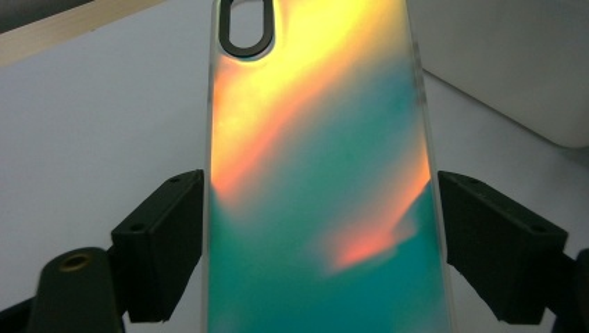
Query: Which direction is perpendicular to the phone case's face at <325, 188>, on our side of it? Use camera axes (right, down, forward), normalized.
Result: [0.01, -0.15, -0.99]
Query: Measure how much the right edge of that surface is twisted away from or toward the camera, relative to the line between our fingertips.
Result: away by 1 degree
